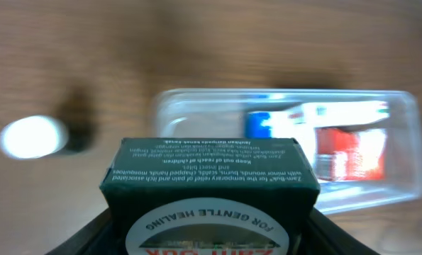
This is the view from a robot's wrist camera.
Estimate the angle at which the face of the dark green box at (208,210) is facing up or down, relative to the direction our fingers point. 2 deg down
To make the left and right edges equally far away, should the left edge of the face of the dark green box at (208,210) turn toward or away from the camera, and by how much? 0 deg
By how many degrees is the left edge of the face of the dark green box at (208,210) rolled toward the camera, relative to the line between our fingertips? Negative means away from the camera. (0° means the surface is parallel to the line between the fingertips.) 0
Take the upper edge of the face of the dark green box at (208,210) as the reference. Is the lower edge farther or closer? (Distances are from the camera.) farther
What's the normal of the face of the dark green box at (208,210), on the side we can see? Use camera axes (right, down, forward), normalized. x=0.02, y=0.47, z=-0.88
